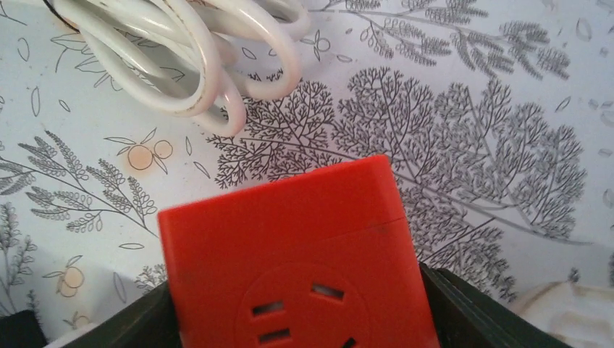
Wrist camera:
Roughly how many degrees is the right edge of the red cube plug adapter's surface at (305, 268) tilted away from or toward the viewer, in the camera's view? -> 0 degrees
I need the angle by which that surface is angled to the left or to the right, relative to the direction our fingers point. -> 3 degrees right
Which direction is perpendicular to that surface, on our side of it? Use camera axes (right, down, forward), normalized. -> (0.01, -0.07, -1.00)
